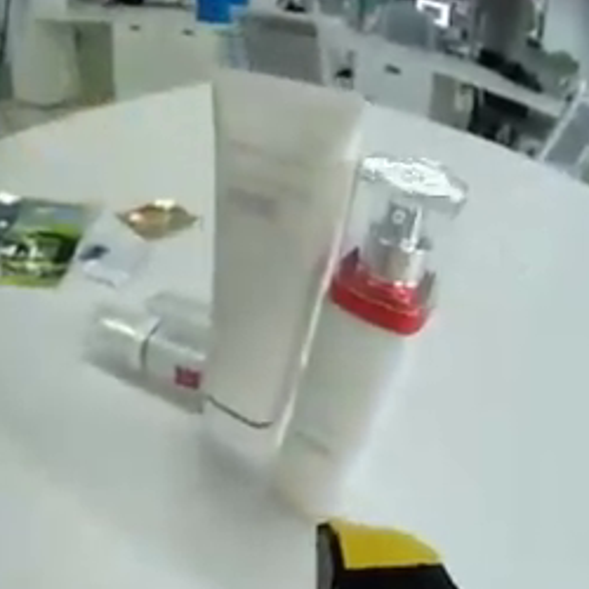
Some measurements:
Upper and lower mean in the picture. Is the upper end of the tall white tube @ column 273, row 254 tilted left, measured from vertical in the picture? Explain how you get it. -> Ends: upper column 296, row 77; lower column 235, row 431
Result: no
